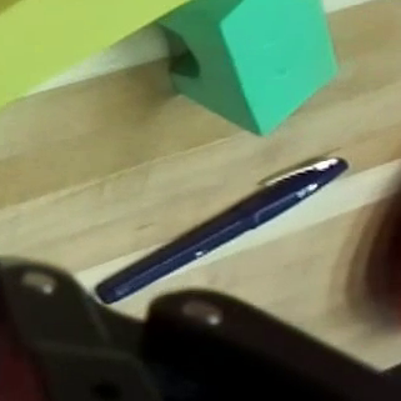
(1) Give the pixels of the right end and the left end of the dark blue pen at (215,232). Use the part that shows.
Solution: (344,159) and (99,298)
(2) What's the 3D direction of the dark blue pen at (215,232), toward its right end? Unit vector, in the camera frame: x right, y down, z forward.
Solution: (0.67, -0.45, 0.59)
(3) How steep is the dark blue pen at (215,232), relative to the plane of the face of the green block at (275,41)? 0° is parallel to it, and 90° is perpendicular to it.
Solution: 1 degree.
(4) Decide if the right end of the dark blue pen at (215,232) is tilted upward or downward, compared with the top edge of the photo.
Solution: Up.
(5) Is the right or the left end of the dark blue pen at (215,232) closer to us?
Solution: The left end.
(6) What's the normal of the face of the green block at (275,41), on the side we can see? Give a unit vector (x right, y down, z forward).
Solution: (0.74, 0.50, -0.44)
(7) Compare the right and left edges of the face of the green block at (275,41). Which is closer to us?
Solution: The left edge.
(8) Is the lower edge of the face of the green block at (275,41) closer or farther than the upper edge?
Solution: Farther.
